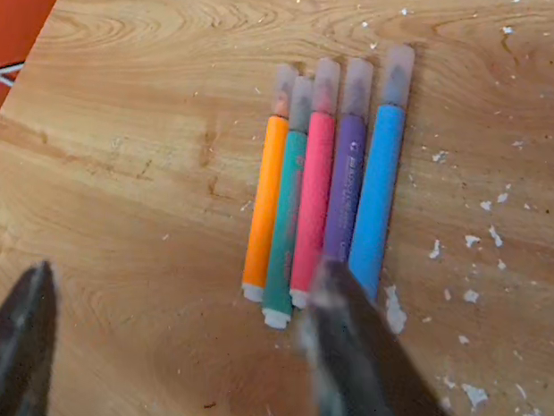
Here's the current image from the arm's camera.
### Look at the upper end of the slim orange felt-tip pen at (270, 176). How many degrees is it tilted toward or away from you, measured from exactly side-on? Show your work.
Ends: upper (286, 64); lower (251, 300)
Axis, lower to upper (right, down, forward): (0.17, -0.94, 0.30)
Result: Away by 21 degrees

